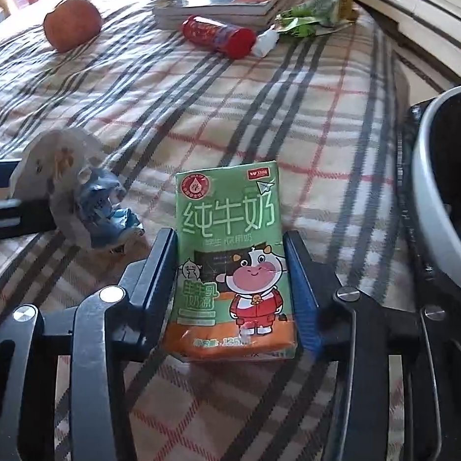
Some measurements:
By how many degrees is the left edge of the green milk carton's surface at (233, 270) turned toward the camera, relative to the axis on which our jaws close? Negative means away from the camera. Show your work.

Normal (right, down, forward): [-0.18, -0.47, -0.86]
Line between the fingertips: [1.00, 0.00, 0.02]
Result: -11

